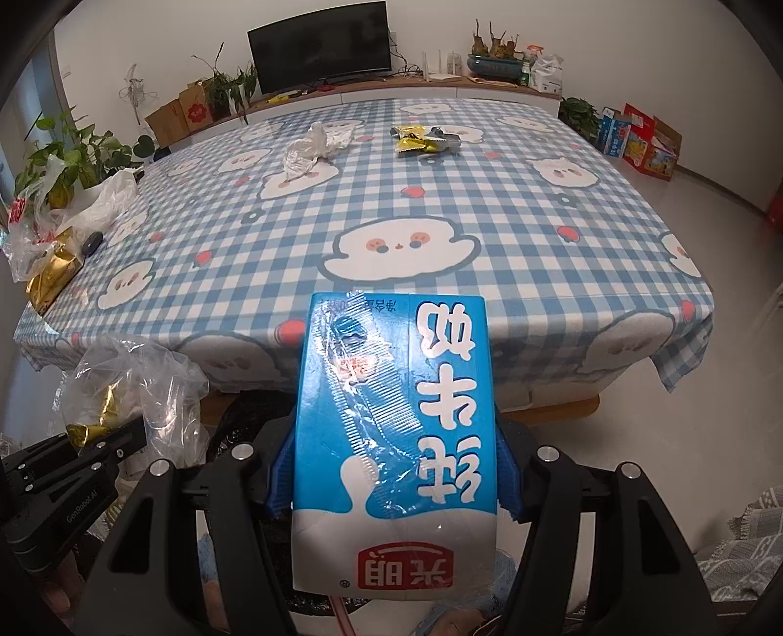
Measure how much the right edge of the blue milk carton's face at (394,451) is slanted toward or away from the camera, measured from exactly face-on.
away by 1°
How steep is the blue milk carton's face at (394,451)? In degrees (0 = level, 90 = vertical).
8°
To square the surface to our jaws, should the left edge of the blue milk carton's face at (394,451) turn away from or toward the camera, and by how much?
turn it away from the camera by 1°
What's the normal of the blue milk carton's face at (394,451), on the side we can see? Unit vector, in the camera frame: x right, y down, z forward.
x=0.00, y=-0.49, z=-0.87
